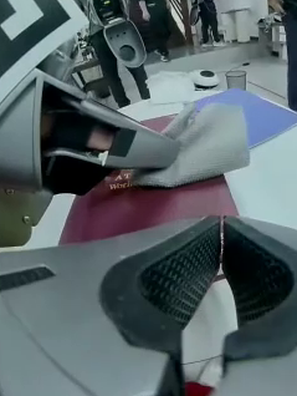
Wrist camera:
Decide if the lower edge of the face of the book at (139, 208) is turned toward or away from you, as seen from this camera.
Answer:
Toward
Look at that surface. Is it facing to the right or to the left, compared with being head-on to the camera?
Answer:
Left
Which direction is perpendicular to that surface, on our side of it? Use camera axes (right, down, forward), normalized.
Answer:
[-0.32, -0.61, -0.72]
